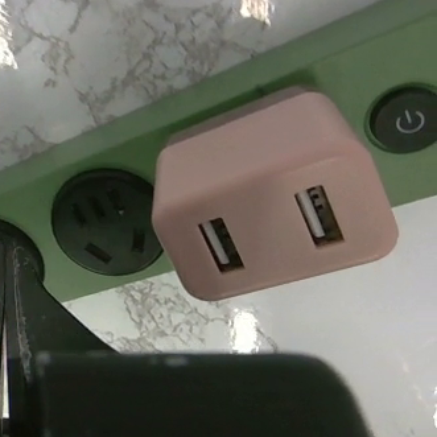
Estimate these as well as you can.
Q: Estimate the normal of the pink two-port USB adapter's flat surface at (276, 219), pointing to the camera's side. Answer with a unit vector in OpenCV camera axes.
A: (0.01, 0.46, -0.89)
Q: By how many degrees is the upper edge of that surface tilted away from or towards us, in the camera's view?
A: towards by 28 deg
